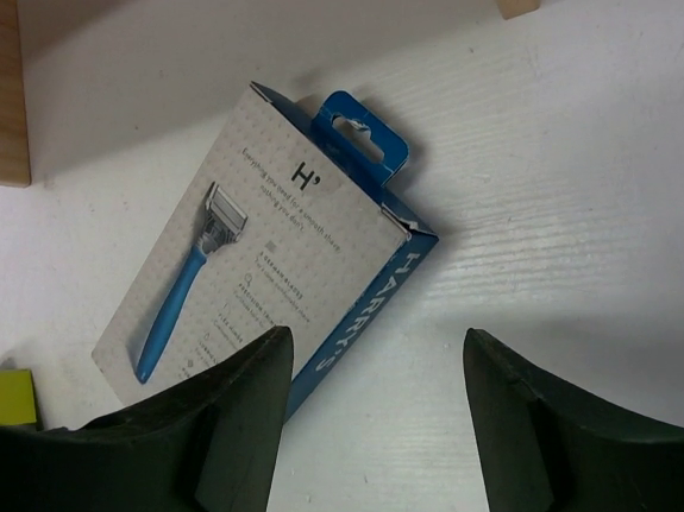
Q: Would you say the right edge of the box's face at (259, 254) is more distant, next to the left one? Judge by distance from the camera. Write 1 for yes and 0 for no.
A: 0
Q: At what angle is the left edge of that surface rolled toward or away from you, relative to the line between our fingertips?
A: 27 degrees away from me.
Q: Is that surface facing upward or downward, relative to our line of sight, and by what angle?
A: 1 degree upward.
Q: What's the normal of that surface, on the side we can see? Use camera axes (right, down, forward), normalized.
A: [-0.51, -0.01, -0.86]
